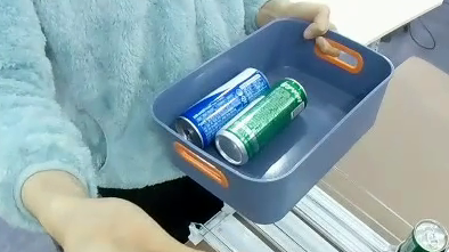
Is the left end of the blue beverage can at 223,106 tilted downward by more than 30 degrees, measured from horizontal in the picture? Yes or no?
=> yes
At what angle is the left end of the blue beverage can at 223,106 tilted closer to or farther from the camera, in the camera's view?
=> closer to the camera by 31 degrees
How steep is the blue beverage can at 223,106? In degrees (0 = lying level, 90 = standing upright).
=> 1 degree
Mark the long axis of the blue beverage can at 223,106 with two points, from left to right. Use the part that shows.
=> 183,139 and 263,73
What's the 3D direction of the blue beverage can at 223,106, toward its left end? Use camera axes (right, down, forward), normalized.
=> (-0.66, 0.57, -0.48)
